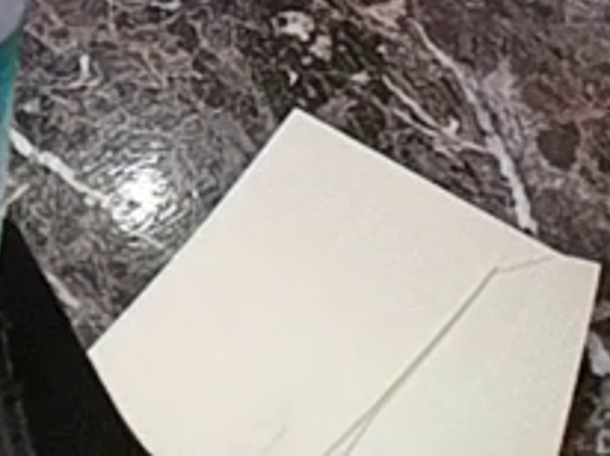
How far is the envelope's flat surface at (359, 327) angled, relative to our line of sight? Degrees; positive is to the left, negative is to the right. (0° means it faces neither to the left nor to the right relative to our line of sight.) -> 0
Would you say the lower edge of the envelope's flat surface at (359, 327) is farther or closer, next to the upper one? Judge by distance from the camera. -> closer
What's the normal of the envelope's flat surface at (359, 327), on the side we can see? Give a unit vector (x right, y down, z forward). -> [-0.05, -0.38, -0.92]
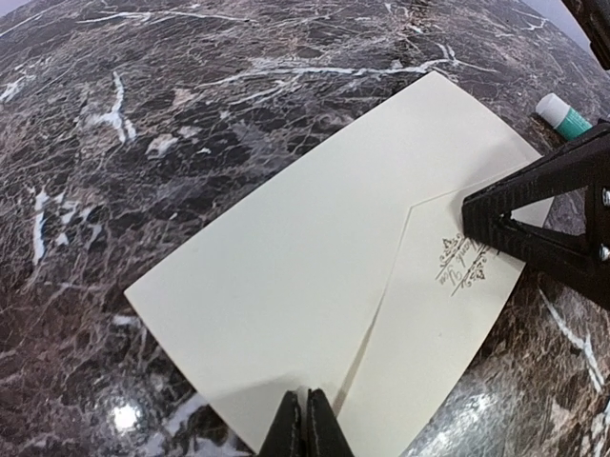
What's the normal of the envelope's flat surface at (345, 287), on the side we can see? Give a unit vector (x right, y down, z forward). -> [0.10, -0.47, -0.88]
